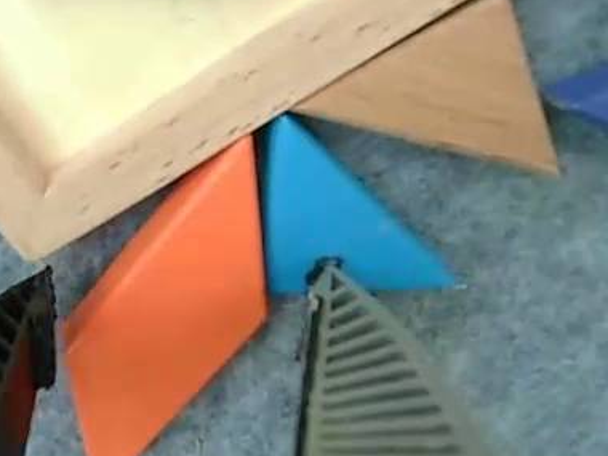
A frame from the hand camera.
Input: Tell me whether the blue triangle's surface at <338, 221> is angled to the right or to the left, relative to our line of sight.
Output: Right
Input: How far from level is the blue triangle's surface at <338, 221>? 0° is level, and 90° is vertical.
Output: 2 degrees
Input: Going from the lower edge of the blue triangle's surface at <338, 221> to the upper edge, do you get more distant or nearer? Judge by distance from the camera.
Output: Nearer
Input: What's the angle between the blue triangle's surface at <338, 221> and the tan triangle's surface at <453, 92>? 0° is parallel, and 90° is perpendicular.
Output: 1 degree
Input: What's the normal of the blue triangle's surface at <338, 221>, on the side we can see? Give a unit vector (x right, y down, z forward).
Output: (0.28, 0.47, -0.83)
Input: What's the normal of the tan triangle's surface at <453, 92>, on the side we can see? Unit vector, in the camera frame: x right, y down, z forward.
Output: (0.28, 0.49, -0.83)
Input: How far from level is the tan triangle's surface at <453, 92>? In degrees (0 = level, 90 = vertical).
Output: 2 degrees
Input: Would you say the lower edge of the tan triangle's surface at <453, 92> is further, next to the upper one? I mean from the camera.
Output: Yes
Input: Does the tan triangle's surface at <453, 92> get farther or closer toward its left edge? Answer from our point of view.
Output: Closer
